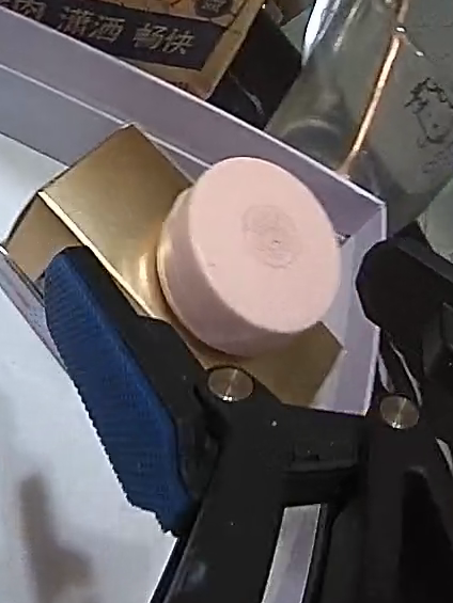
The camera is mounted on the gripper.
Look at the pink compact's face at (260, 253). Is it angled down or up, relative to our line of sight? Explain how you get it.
Normal (right, down, forward): [0.54, -0.34, -0.77]
Result: up

